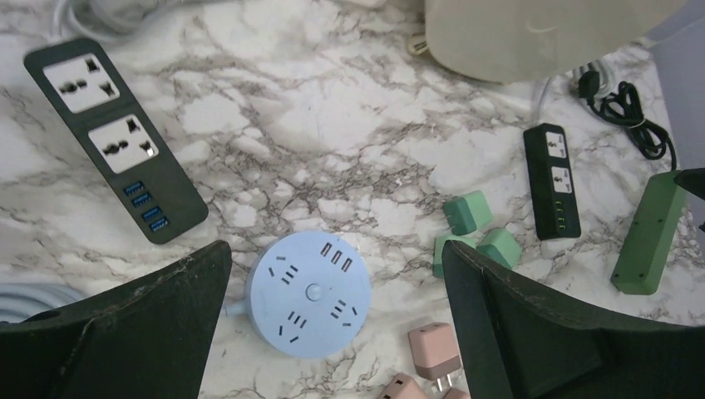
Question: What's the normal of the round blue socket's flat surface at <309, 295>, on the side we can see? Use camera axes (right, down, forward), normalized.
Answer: (0.41, -0.20, -0.89)

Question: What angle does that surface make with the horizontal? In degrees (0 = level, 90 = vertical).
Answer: 0 deg

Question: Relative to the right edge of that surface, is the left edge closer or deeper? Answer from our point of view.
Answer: closer

